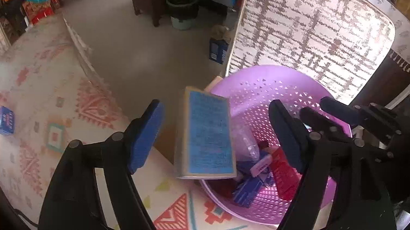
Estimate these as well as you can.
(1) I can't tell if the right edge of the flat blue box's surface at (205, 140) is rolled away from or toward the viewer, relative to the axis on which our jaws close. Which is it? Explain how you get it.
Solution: Normal (right, down, forward): x=0.48, y=-0.35, z=-0.81
Line between the fingertips: x=1.00, y=0.01, z=-0.06
Result: away
